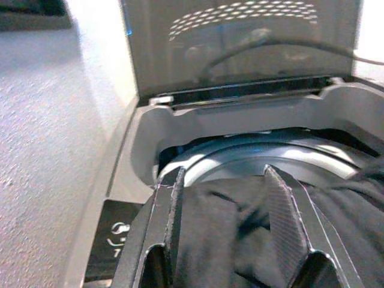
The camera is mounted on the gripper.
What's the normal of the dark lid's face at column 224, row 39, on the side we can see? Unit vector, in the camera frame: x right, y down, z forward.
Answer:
[0.06, 0.42, -0.90]
